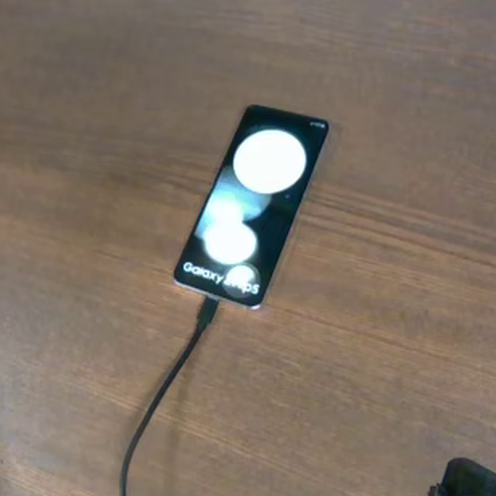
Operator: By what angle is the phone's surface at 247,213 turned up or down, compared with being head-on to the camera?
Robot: 28° up
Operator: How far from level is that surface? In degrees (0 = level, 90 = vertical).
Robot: 1°
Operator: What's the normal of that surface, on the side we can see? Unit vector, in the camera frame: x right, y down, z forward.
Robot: (-0.09, -0.40, -0.91)
